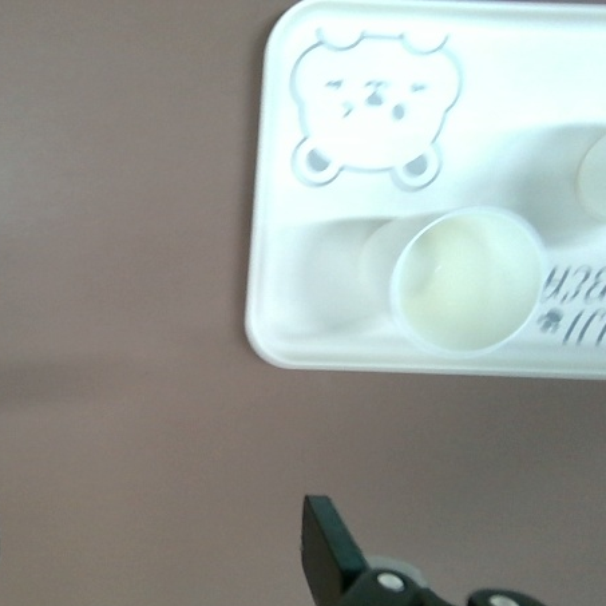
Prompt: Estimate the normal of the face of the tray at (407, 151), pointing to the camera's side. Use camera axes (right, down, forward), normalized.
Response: [0.23, 0.21, -0.95]

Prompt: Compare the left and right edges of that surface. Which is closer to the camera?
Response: The left edge.

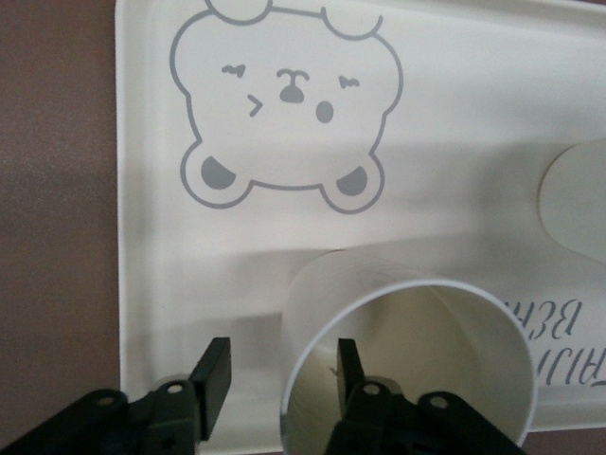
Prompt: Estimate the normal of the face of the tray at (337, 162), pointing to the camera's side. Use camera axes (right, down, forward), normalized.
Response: [0.17, 0.15, -0.98]

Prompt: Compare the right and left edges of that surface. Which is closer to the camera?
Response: The left edge.

